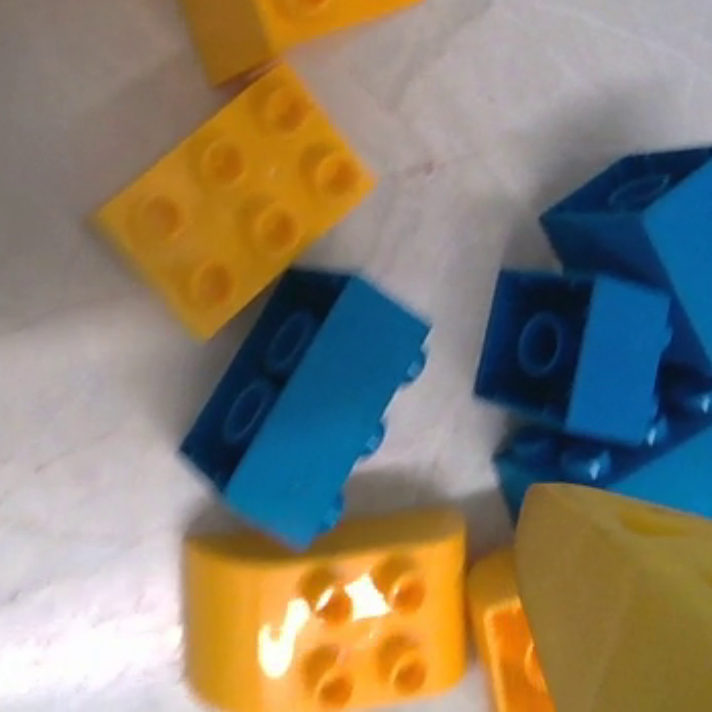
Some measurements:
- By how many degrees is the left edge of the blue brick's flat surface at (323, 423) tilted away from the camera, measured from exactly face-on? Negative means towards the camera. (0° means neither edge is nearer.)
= -25
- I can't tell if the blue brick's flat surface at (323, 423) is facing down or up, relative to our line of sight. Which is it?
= down
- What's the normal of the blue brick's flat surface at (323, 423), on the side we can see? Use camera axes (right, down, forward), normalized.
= (0.45, 0.14, -0.88)
